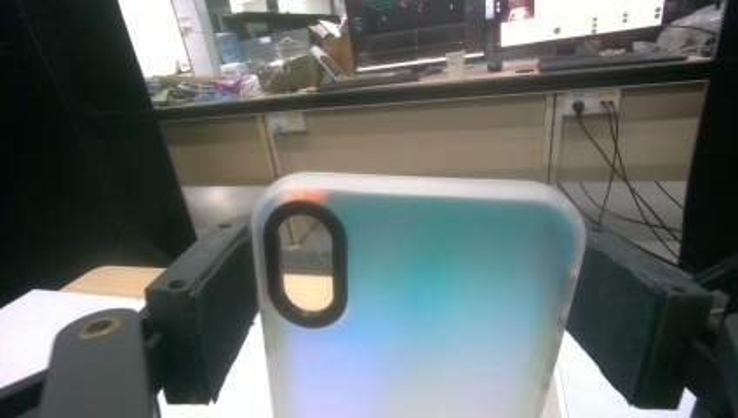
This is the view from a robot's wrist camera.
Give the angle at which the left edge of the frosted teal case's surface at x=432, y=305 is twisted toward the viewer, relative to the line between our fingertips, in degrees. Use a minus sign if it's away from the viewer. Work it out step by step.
Normal (right, down, forward): (-0.05, 0.34, -0.94)
Line between the fingertips: (1.00, 0.01, 0.01)
Result: -3
